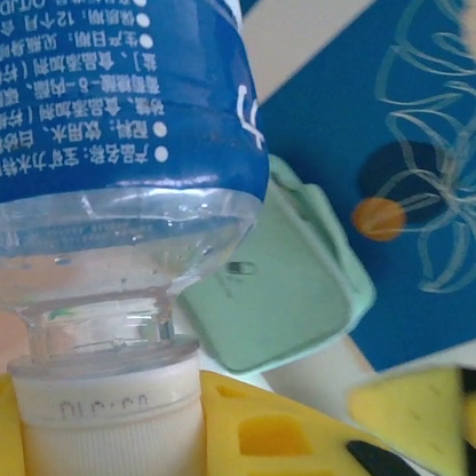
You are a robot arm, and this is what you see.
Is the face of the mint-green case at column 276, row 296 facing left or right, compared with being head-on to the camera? left
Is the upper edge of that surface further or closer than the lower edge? closer
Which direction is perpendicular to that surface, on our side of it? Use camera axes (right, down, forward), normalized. [-0.45, 0.24, -0.86]
